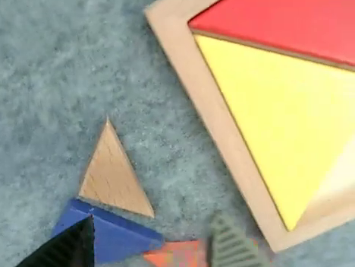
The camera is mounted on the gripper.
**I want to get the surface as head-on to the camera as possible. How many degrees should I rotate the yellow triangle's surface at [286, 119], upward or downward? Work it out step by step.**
Normal (right, down, forward): (0.17, 0.38, -0.91)
Result: Turn it 23 degrees upward.

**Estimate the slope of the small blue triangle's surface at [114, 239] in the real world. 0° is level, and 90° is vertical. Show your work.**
Normal (right, down, forward): (0.18, 0.40, -0.90)
Up: (0.20, 0.38, -0.90)
Result: 1 degree.

